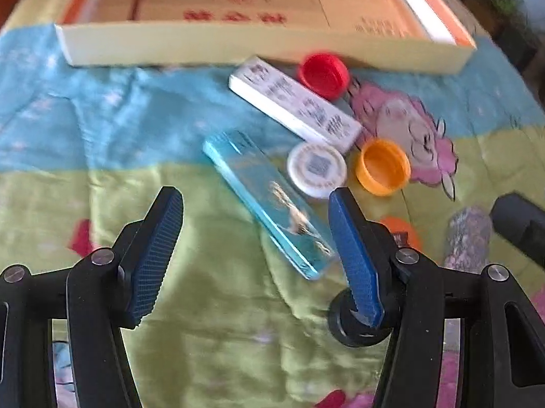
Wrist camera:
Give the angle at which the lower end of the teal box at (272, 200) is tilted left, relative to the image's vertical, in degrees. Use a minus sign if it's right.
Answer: -39
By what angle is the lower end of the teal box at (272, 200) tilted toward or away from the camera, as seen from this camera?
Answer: Toward the camera by 11°.
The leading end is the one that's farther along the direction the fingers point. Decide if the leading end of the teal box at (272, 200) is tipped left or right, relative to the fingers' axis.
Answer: Left.
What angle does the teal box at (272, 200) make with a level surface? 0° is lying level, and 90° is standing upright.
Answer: 0°.
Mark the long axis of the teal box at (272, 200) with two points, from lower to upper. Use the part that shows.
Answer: (330, 268) and (216, 130)
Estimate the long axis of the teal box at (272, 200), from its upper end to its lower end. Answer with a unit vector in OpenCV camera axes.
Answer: [0.62, 0.77, -0.17]
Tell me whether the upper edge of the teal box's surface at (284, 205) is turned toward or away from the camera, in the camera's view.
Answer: Away from the camera.
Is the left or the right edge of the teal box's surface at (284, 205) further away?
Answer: The right edge.
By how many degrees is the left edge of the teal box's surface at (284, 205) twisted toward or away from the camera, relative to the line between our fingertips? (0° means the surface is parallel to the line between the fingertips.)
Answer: Toward the camera by 10°.
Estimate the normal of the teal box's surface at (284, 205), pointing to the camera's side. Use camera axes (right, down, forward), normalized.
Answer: [0.23, -0.39, -0.89]
